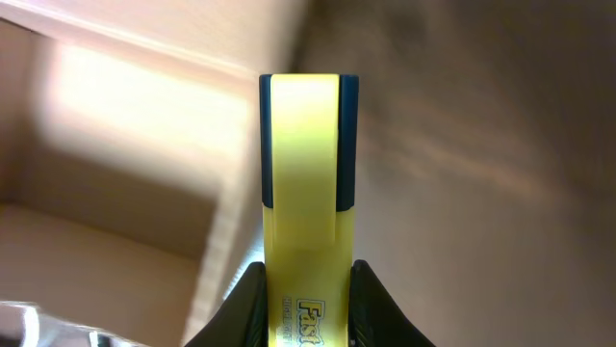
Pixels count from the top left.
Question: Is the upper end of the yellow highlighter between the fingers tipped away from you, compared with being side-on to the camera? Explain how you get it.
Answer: Ends: upper (x=309, y=74); lower (x=310, y=346)
Axis, lower to upper (right, down, forward): x=-0.01, y=-0.98, z=-0.18
Result: nope

